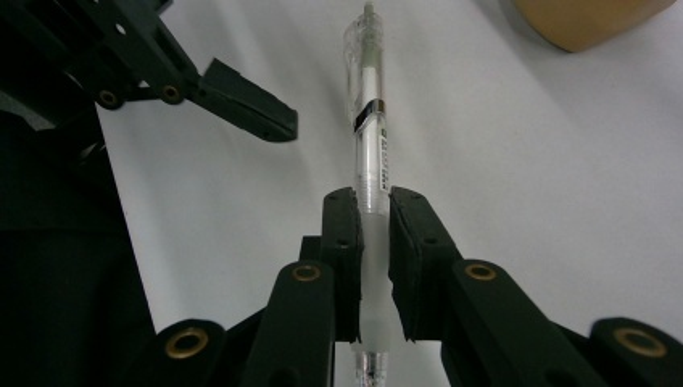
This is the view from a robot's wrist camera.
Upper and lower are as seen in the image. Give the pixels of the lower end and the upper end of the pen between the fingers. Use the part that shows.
<377, 386> and <366, 2>
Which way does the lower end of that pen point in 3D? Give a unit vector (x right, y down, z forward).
[0.01, 0.97, -0.23]
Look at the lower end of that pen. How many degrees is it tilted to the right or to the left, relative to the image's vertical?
2° right
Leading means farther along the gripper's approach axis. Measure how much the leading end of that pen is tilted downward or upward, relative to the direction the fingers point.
60° up
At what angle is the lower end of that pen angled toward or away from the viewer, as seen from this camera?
17° toward
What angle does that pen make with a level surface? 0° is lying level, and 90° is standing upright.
2°
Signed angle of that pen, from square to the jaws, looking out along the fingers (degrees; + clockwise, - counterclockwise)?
-1
